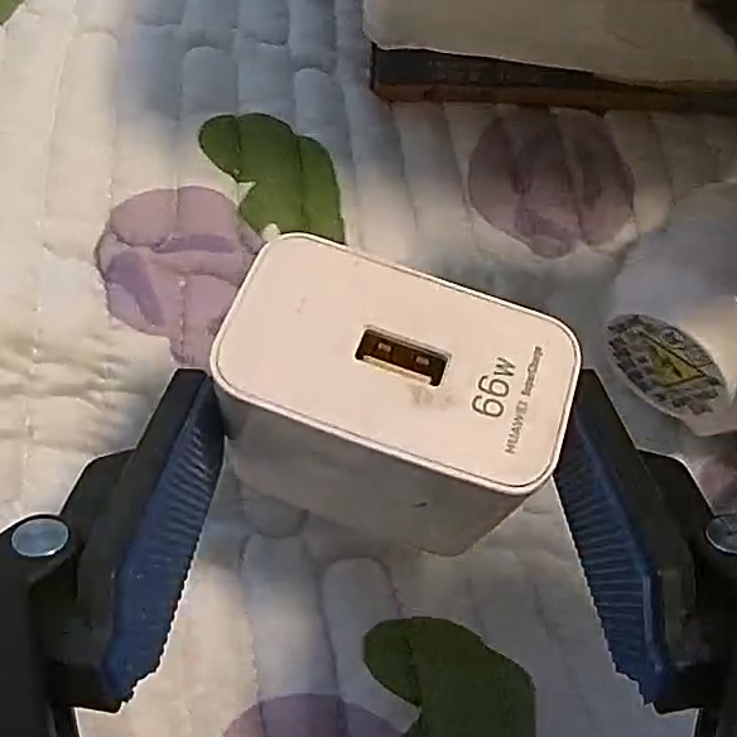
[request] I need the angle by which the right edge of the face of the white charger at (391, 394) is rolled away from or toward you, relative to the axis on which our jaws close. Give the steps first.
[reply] Normal (right, down, forward): x=0.07, y=-0.35, z=-0.93
Line between the fingertips: x=1.00, y=0.01, z=0.00
Result: away by 4°
